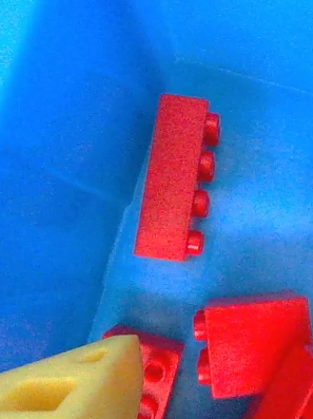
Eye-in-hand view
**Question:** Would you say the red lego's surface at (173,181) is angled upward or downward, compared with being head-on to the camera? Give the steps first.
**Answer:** Normal (right, down, forward): [-0.16, -0.11, -0.98]
Result: Up.

